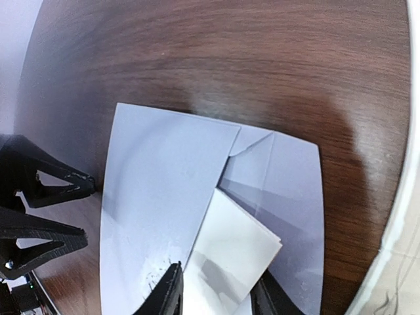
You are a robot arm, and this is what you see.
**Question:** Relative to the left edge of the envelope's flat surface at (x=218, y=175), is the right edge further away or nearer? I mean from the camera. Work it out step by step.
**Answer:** Normal (right, down, forward): [-0.50, 0.01, -0.87]
Result: nearer

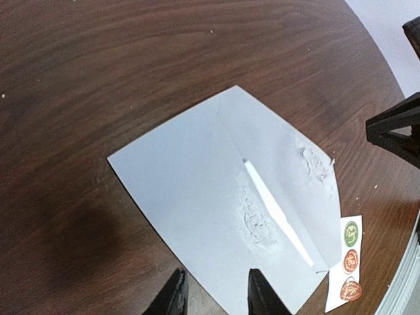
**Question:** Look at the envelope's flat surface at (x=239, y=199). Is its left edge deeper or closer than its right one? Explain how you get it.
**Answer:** Normal (right, down, forward): [0.35, -0.21, -0.91]
Result: closer

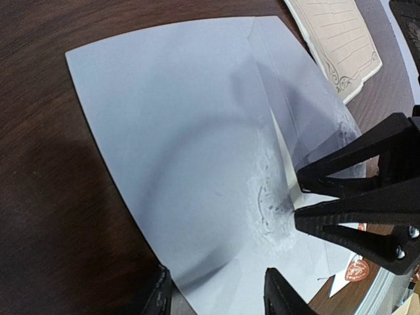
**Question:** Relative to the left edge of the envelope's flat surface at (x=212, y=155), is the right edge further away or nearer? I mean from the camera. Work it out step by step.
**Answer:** Normal (right, down, forward): [0.46, -0.01, -0.89]
Result: further away

